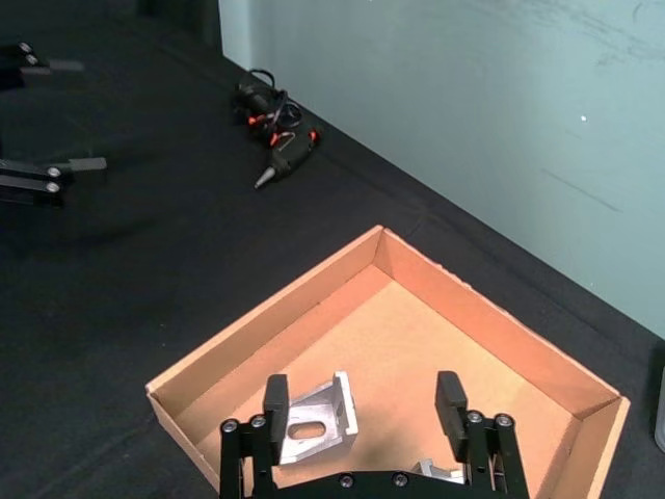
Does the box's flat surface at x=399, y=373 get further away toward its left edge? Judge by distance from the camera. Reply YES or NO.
NO

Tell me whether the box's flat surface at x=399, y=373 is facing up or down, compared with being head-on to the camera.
up

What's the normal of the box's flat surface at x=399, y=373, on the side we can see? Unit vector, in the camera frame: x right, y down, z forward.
x=0.17, y=-0.69, z=-0.70

